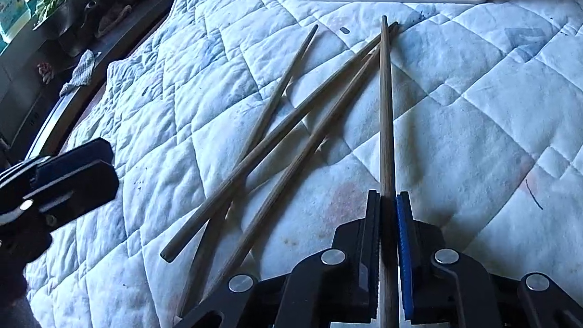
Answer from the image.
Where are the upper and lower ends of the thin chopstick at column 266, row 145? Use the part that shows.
column 380, row 37 and column 165, row 260
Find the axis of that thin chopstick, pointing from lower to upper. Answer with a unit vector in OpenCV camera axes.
x=0.65, y=-0.71, z=0.28
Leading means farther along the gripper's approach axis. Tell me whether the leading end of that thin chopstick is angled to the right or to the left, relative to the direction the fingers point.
To the right
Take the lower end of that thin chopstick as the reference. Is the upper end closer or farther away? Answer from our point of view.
Farther away
